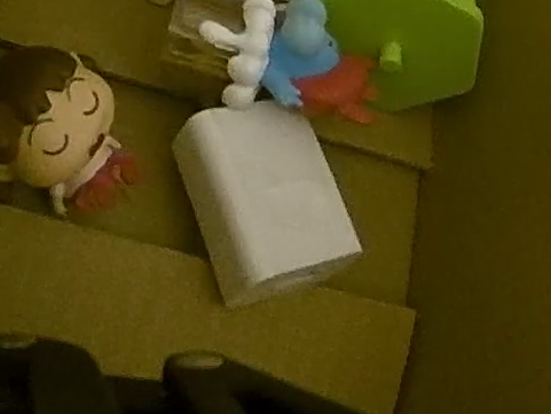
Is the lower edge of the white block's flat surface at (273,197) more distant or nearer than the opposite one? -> Nearer
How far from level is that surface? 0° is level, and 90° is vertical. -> 8 deg
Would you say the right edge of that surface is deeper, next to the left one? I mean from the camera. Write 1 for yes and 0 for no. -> 1
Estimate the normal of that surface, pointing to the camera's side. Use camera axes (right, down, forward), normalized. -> (0.49, -0.28, -0.83)
